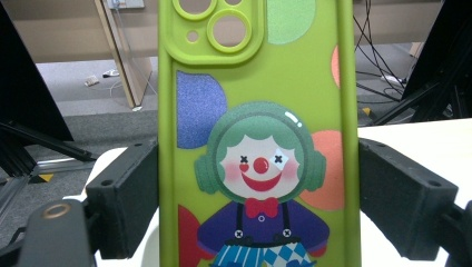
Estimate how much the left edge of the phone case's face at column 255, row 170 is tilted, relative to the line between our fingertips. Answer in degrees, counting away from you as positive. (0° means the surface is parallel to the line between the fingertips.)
-1
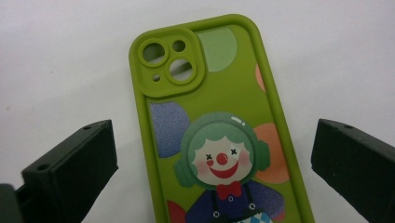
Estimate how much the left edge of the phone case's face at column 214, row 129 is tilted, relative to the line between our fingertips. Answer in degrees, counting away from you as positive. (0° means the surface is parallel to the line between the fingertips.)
1
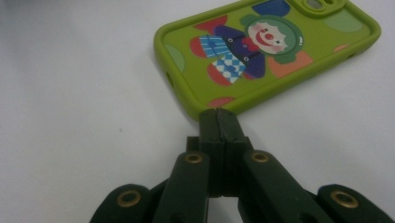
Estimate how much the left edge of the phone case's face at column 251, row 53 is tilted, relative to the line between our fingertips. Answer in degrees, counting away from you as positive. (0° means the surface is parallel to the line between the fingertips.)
-1
